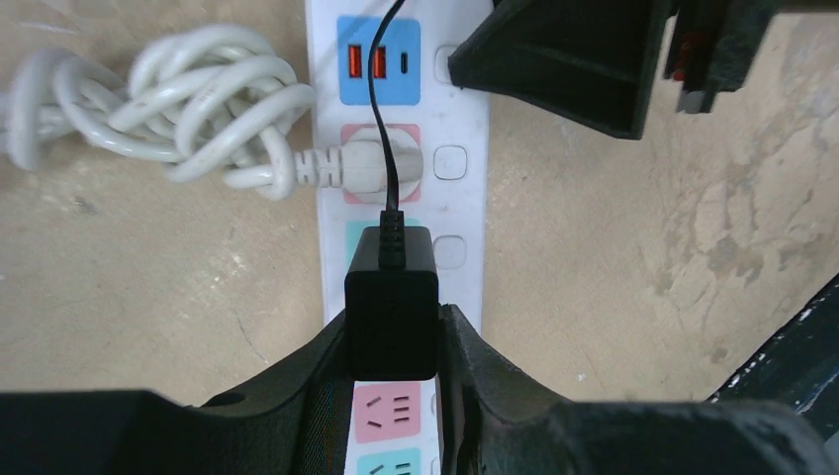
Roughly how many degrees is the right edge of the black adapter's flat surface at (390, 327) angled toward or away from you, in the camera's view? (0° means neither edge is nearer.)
away from me by 1°
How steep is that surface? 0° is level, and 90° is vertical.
7°
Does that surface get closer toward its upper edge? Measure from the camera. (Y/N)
Y
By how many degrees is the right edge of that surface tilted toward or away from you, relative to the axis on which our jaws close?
away from me by 5°
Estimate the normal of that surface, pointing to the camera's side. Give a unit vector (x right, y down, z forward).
(0.08, 0.23, -0.97)
